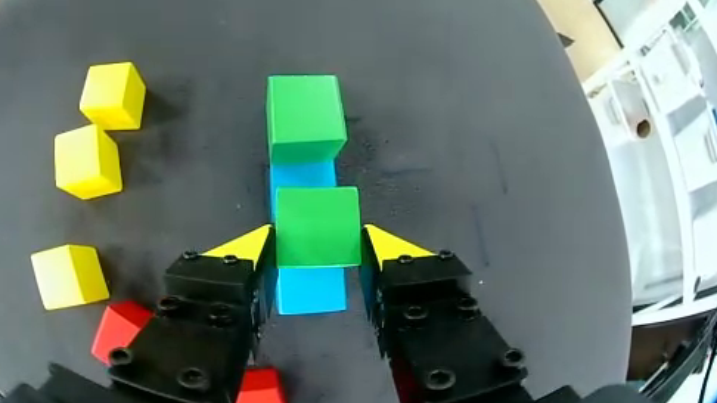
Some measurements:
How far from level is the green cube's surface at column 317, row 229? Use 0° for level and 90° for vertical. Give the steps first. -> Normal (right, down, forward): x=0.22, y=-0.20, z=-0.96
Up: x=0.27, y=-0.20, z=-0.94
Result: 3°
